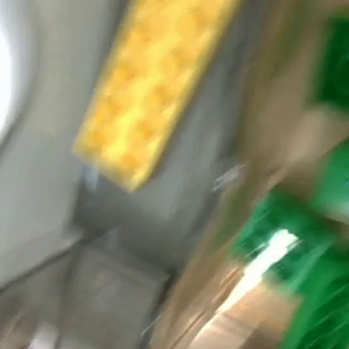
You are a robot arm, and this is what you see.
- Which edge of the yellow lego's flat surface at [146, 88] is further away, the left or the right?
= The left edge
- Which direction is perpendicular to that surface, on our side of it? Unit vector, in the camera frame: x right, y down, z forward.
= [-0.40, 0.26, -0.88]
